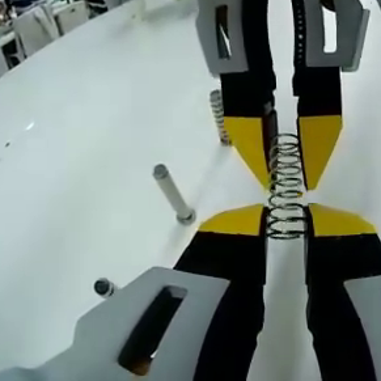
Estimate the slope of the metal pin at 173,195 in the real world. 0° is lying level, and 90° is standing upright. 89 degrees
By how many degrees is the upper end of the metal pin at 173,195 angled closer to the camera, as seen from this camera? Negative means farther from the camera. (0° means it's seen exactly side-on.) 48
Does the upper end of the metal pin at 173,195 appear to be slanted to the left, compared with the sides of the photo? Yes
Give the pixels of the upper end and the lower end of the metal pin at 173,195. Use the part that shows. 156,165 and 191,223
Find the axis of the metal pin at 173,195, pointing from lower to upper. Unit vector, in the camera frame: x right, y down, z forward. [-0.30, -0.60, -0.74]
